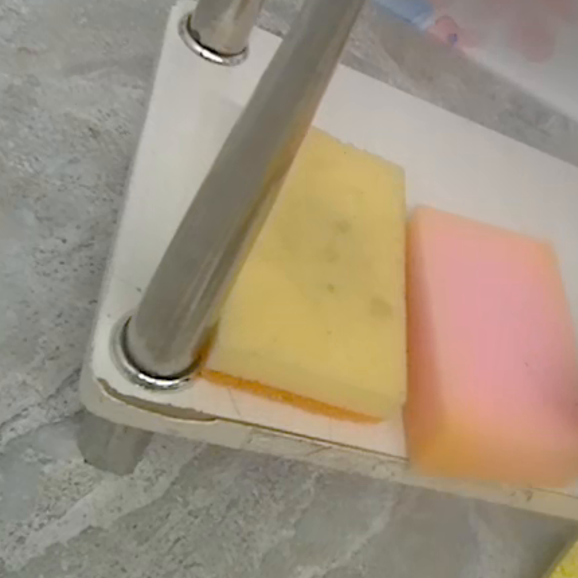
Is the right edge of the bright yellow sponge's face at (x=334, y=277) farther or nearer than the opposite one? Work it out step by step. Normal (right, down, forward): x=0.37, y=-0.56, z=-0.74
Result: farther
